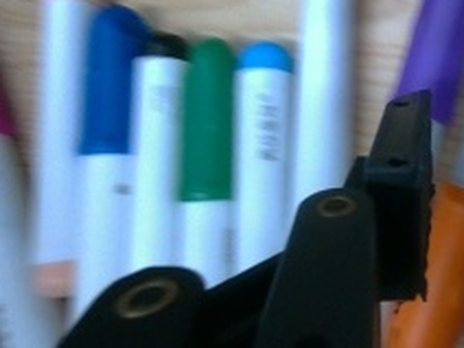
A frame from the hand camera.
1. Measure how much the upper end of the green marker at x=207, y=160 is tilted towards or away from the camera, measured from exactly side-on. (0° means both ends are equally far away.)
7° away from the camera
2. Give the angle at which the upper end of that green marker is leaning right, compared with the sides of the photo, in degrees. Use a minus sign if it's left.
1
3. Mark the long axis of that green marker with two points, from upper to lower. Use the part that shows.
x=209, y=39 and x=205, y=286
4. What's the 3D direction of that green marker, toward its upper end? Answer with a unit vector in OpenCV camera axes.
x=-0.02, y=-1.00, z=0.08
